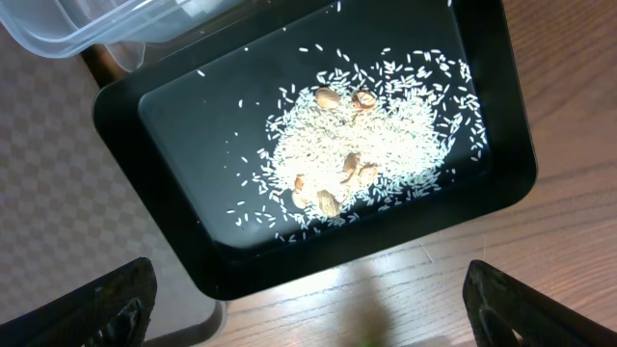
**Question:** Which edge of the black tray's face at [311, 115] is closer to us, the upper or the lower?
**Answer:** upper

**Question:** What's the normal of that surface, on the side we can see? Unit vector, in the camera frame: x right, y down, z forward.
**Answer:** x=-0.03, y=0.33, z=-0.94

